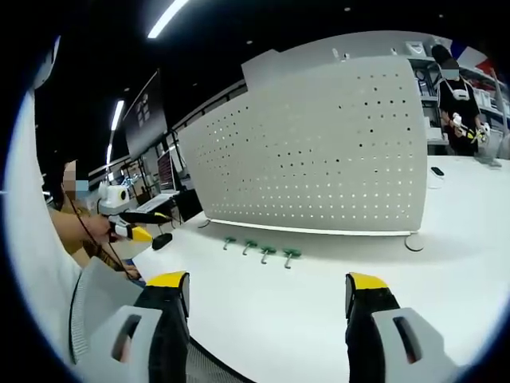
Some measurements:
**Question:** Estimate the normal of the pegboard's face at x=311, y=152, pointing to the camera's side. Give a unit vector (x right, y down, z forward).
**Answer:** (-0.56, 0.40, -0.73)

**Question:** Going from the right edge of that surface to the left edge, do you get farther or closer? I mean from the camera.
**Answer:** Farther

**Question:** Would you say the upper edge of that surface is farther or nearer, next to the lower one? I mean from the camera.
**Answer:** Nearer

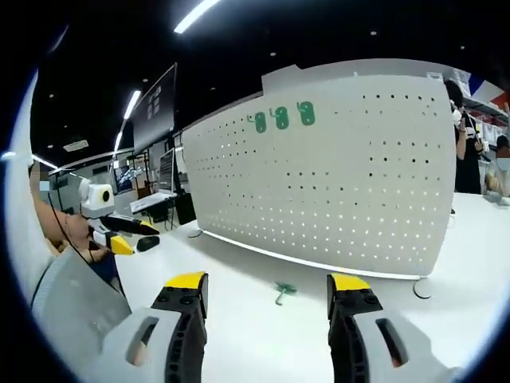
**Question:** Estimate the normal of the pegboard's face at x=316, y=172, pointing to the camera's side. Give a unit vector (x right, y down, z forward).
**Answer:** (-0.62, 0.25, -0.75)

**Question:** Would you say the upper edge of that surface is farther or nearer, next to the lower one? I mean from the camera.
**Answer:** Nearer

